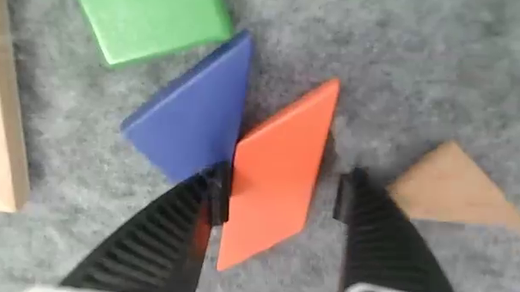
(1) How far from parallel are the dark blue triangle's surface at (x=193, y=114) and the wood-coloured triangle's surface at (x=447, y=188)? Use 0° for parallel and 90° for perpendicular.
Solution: 6 deg
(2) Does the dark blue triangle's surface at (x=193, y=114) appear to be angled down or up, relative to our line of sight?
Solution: Down
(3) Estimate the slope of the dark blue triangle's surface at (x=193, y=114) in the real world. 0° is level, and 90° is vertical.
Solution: 5 deg
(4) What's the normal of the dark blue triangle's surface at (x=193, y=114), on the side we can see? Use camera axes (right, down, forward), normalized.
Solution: (0.05, 0.59, -0.81)
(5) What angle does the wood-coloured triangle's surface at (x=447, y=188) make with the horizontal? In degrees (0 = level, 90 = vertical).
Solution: 2 deg
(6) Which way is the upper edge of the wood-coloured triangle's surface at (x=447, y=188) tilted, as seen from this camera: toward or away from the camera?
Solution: Toward
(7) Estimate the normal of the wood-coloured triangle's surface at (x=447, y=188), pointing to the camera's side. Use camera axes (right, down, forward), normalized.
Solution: (0.02, 0.50, -0.87)
